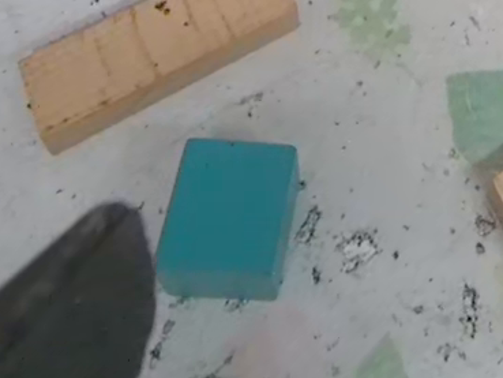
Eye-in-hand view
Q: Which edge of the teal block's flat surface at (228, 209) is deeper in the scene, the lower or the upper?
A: The upper edge.
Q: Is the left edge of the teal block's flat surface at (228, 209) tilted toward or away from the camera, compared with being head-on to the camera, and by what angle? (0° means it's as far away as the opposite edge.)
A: Away from the camera by 6 deg.
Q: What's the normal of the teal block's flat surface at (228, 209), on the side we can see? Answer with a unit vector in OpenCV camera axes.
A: [-0.09, -0.28, -0.96]
